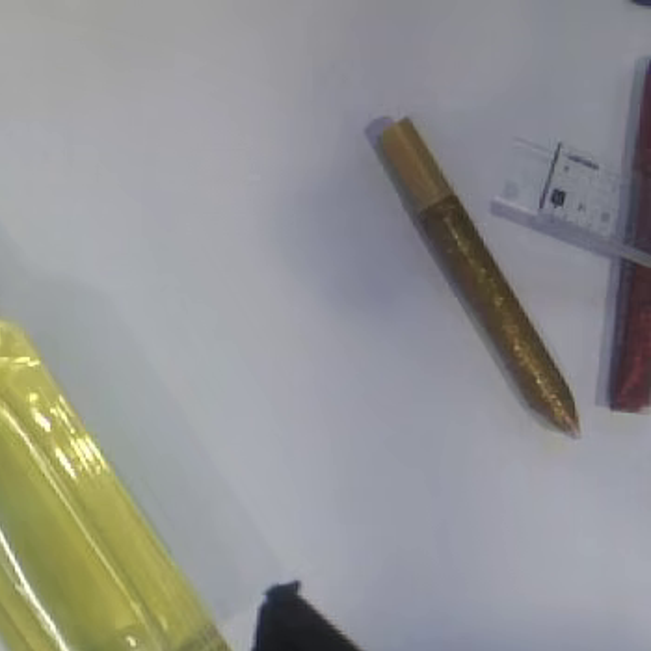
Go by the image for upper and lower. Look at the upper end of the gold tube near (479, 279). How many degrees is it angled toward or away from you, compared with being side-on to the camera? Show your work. Ends: upper (390, 126); lower (572, 437)
Axis, lower to upper (right, down, forward): (-0.50, -0.86, -0.09)
Result: toward by 7°
